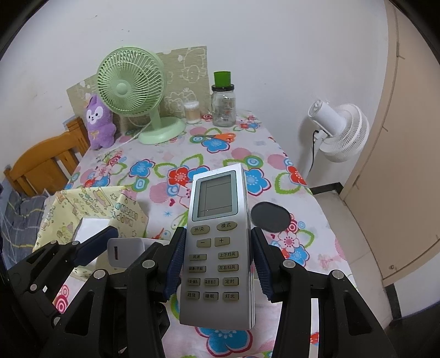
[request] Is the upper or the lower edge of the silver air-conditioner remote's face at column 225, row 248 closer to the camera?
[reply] the lower edge
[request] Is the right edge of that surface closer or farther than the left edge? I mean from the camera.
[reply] closer
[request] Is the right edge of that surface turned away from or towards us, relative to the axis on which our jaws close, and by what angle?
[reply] 21 degrees towards us
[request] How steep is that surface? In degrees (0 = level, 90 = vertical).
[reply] 18 degrees
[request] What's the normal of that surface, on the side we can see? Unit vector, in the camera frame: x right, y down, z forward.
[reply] (-0.35, -0.62, -0.71)
